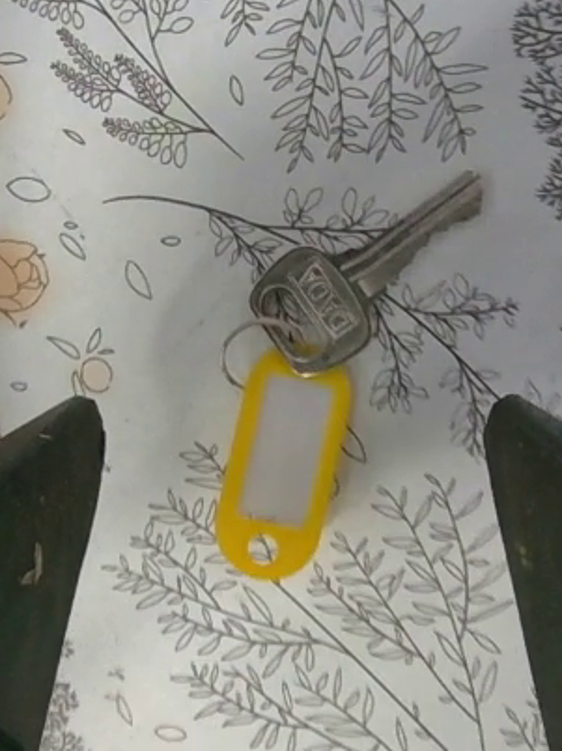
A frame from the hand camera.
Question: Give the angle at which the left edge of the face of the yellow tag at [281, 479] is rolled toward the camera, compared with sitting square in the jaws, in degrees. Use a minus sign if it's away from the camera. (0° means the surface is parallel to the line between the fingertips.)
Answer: -7

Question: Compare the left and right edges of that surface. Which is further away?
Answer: left

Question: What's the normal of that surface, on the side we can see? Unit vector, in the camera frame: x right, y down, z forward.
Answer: x=-0.14, y=-0.04, z=-0.99

